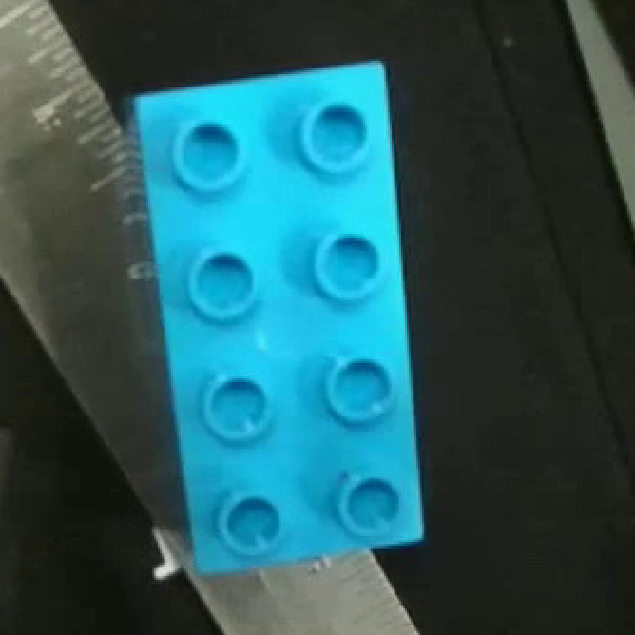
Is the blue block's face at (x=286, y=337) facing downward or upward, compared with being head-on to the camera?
Downward.
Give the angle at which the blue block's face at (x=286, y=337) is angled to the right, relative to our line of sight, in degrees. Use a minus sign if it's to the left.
10
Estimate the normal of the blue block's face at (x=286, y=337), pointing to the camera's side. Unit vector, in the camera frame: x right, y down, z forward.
[0.19, 0.15, -0.97]
